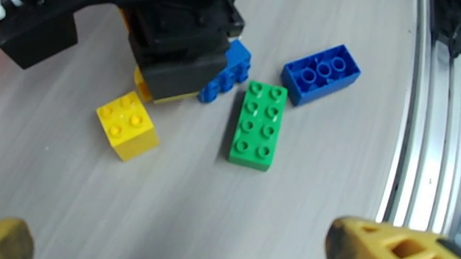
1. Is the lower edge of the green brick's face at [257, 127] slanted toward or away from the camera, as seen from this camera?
Toward
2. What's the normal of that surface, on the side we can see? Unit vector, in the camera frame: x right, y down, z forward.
[0.04, -0.35, -0.93]
